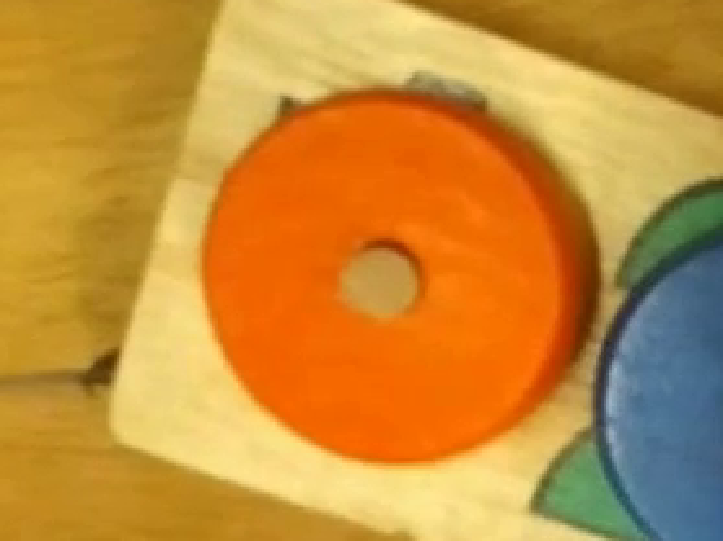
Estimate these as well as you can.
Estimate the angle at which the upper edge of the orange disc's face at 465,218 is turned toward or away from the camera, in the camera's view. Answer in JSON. {"direction": "away", "degrees": 1}
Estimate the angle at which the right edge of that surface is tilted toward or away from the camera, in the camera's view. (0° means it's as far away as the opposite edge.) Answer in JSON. {"direction": "toward", "degrees": 10}
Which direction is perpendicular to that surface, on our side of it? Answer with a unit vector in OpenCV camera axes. (-0.22, 0.01, -0.98)
